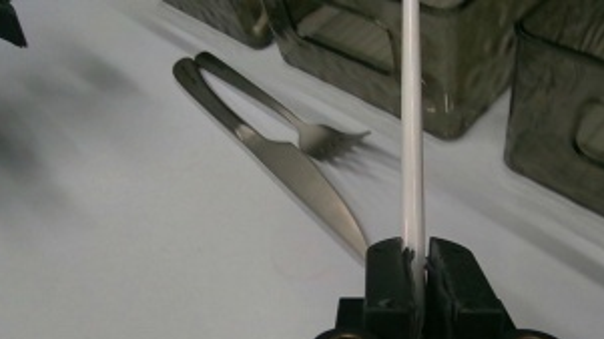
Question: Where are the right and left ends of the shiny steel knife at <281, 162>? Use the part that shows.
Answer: <375, 245> and <172, 67>

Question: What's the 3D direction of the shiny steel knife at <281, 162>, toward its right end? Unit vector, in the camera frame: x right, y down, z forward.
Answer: (0.56, 0.48, -0.68)

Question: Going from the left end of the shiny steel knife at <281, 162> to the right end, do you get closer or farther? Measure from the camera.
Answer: Closer.

